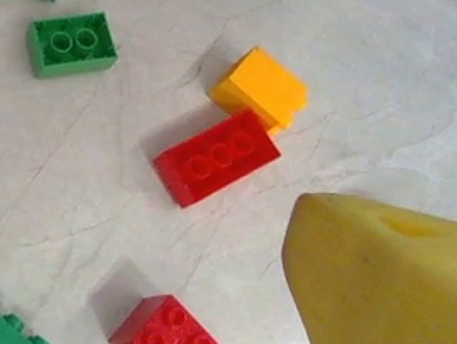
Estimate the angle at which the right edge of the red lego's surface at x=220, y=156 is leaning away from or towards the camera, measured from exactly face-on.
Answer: 22 degrees away
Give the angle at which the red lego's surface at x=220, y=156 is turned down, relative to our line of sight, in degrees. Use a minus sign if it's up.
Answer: -12
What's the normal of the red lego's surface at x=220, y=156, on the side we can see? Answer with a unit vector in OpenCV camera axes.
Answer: x=0.38, y=-0.17, z=-0.91
